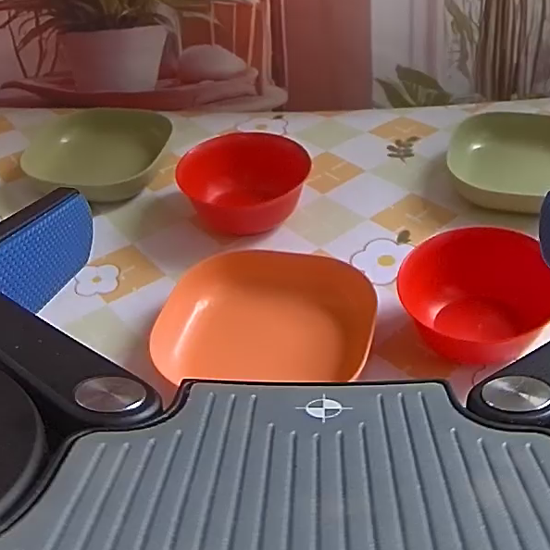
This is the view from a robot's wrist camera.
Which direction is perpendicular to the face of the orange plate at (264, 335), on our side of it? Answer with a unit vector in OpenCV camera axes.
[-0.06, -0.71, -0.70]
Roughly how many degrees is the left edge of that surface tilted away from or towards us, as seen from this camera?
6° away from us
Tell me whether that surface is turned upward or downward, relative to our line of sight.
Upward
